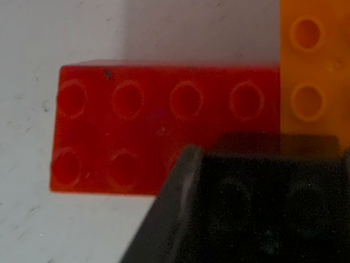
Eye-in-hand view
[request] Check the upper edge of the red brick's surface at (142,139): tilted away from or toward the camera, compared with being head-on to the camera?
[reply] toward
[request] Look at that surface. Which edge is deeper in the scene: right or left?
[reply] left
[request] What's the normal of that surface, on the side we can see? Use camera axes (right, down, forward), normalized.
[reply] x=-0.29, y=0.22, z=-0.93
